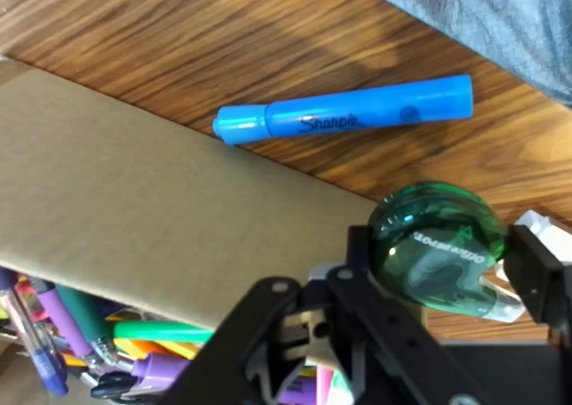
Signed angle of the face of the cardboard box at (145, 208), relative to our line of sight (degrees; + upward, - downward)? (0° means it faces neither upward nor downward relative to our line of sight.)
46

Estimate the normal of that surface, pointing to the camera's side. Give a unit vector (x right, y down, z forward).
[0.27, -0.73, -0.63]

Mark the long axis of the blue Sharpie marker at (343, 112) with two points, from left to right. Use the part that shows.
(213, 130) and (472, 94)

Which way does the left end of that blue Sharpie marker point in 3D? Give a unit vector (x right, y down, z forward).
[-0.93, 0.10, 0.35]

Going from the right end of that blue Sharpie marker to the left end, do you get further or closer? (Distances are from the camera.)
Further

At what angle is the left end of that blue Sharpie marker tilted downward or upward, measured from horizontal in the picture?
8 degrees down

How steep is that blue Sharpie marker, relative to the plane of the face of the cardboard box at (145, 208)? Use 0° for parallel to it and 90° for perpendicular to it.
33 degrees

